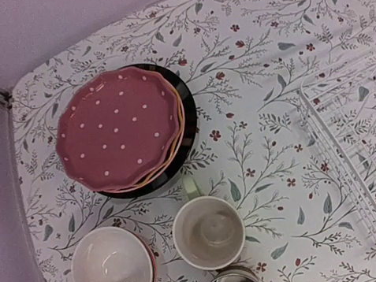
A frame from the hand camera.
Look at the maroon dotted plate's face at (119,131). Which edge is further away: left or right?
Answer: The left edge
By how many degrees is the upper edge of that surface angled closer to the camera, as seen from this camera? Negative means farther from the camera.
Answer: -25
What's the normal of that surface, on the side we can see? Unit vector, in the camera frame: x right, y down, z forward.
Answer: [-0.12, -0.37, -0.92]
